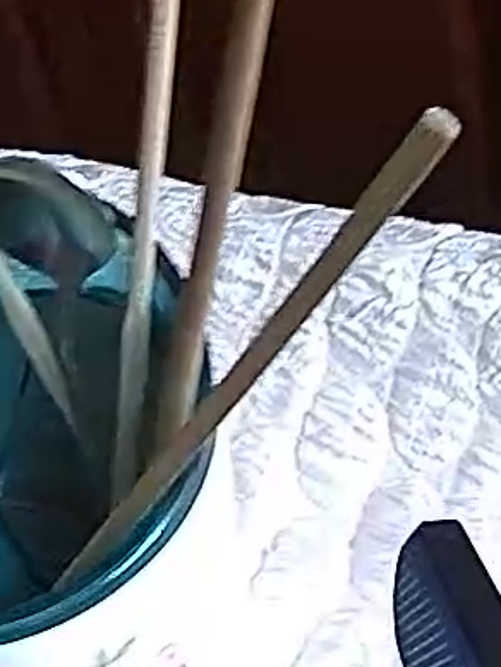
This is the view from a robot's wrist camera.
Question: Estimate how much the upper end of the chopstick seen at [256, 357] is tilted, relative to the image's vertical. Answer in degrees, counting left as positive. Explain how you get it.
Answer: Ends: upper [450, 113]; lower [56, 597]
Result: -39

